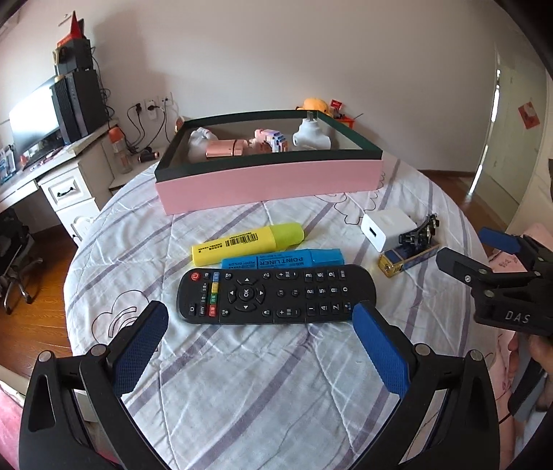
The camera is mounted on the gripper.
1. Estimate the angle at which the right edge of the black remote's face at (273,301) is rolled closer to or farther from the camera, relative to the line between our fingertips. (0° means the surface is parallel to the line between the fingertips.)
closer to the camera by 5 degrees
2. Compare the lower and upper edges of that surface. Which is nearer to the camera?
the lower edge
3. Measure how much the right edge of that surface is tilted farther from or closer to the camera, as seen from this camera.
closer to the camera by 1 degree
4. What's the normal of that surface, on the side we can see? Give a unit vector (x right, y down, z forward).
(-0.01, -0.62, -0.79)
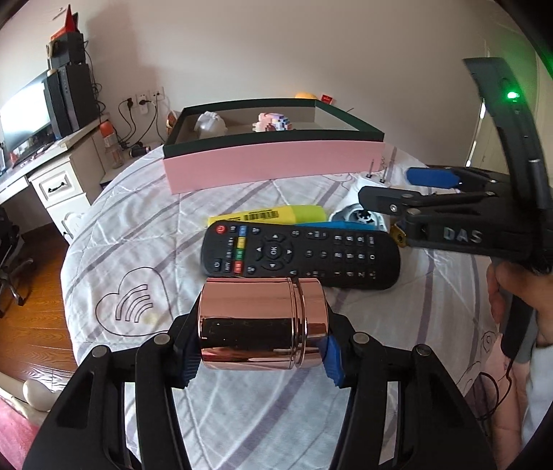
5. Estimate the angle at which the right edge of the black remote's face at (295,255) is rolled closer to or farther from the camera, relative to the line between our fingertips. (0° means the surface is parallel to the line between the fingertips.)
closer to the camera by 5 degrees
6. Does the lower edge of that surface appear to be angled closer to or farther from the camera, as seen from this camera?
closer to the camera
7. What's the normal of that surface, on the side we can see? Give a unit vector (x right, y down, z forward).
(-0.01, -0.40, -0.92)
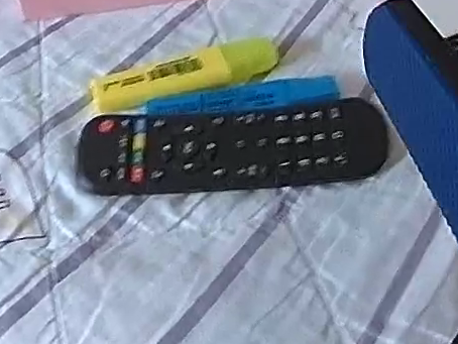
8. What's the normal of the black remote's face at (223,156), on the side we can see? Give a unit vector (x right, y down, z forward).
(0.00, -0.41, -0.91)
